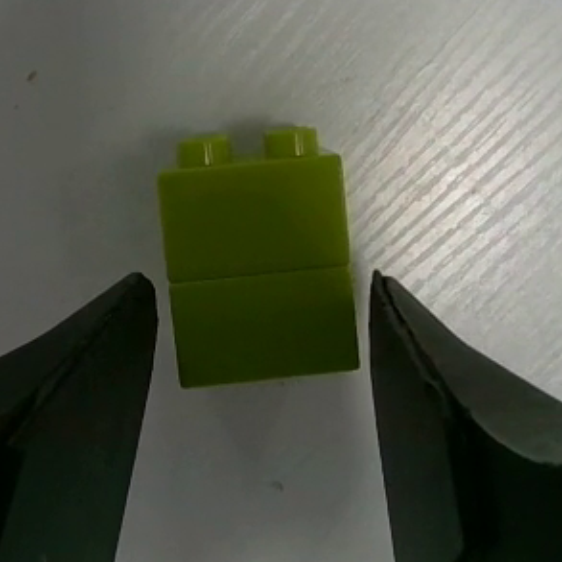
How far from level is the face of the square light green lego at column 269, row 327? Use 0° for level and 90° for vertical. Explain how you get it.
Normal (right, down, forward): (0.03, 0.20, -0.98)
Up: (0.03, 0.22, -0.98)
Result: 1°
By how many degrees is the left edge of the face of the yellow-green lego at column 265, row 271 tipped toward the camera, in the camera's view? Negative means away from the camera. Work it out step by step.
Normal (right, down, forward): (0.04, 0.19, -0.98)
Result: 1
